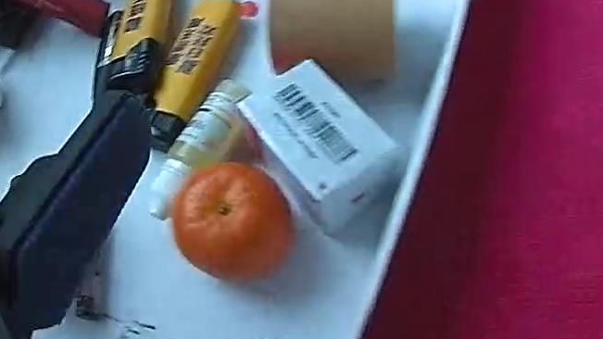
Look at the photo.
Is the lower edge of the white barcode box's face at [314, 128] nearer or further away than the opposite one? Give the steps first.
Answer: Normal (right, down, forward): x=-0.10, y=-0.45, z=-0.89
Result: nearer
